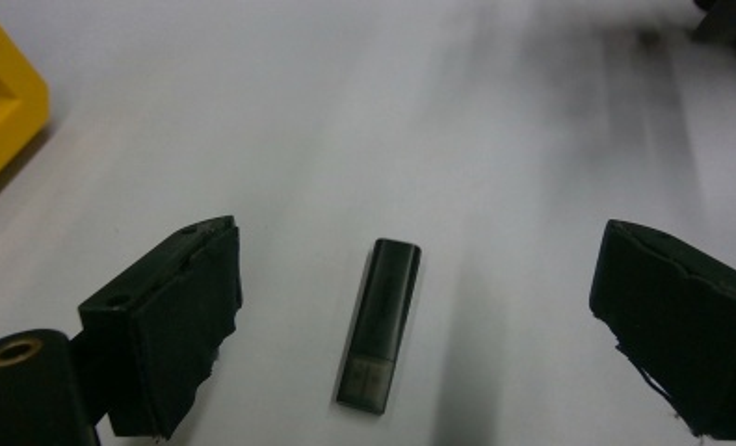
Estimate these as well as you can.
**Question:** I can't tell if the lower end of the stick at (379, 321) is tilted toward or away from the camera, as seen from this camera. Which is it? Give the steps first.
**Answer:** Ends: lower (360, 411); upper (396, 239)
Axis, upper to lower (right, down, forward): [-0.21, 0.83, -0.51]
Result: Toward.

